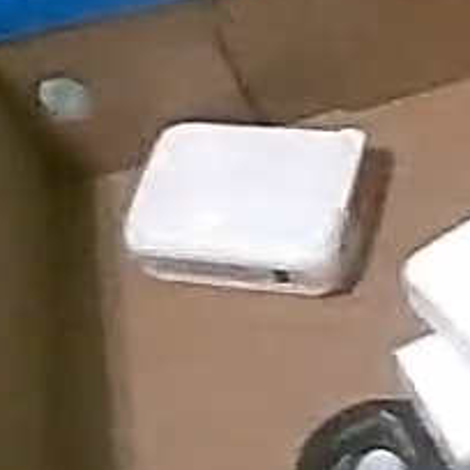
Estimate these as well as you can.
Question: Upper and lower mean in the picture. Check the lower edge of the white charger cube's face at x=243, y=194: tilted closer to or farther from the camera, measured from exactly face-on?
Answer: closer

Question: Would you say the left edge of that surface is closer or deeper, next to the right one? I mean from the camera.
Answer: deeper

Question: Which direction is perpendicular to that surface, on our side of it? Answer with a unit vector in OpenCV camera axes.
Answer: (-0.30, -0.50, -0.81)

